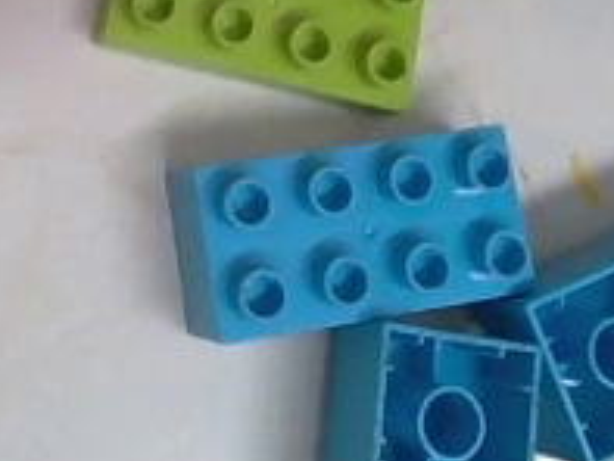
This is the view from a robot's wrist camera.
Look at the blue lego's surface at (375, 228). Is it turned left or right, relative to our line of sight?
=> Right.
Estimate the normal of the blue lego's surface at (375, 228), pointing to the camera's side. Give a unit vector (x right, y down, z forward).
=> x=0.36, y=-0.02, z=-0.93
